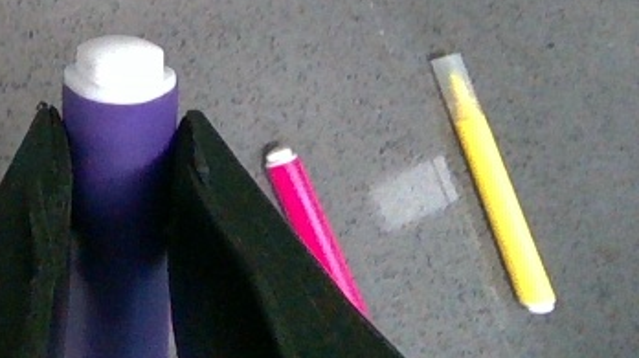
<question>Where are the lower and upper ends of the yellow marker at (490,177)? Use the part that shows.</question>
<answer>(541,313) and (446,56)</answer>
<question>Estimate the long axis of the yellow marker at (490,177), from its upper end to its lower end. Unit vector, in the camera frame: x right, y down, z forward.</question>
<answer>[0.24, 0.97, 0.01]</answer>
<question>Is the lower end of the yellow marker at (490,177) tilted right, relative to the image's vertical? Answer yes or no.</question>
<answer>Yes</answer>
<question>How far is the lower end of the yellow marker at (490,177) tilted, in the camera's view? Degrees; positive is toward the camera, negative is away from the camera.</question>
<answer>-3</answer>
